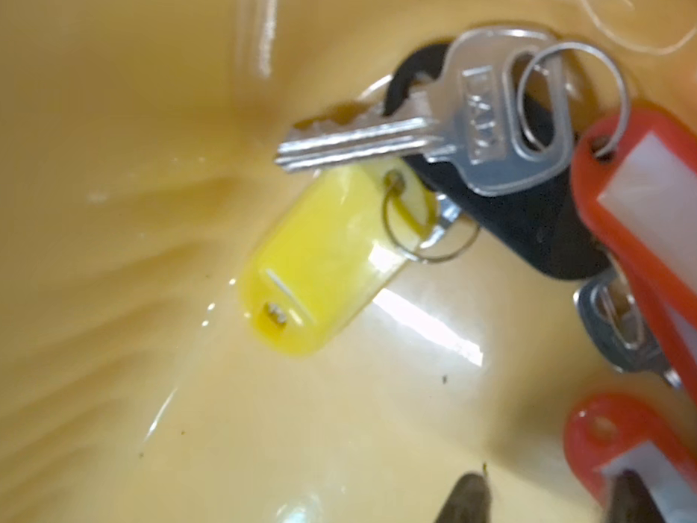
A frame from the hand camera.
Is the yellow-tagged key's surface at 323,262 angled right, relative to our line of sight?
no
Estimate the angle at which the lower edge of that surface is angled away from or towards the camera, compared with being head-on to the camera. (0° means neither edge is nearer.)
28° away
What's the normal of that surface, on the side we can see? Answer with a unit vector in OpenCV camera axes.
(-0.32, 0.44, -0.84)
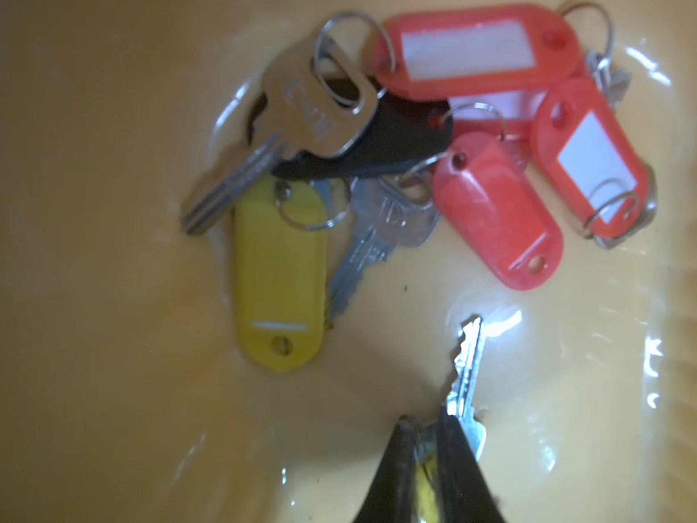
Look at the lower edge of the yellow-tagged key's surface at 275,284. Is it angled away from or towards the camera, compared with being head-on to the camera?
away
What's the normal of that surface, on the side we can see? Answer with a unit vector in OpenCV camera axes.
(-0.03, 0.22, -0.98)
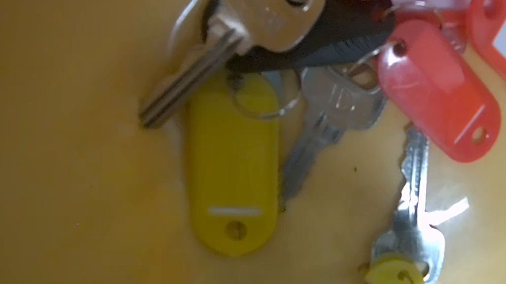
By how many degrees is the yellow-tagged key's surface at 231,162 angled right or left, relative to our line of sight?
7° left
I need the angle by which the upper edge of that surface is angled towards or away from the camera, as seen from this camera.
16° towards
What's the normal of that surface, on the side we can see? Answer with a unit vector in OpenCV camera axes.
(-0.07, 0.22, -0.97)
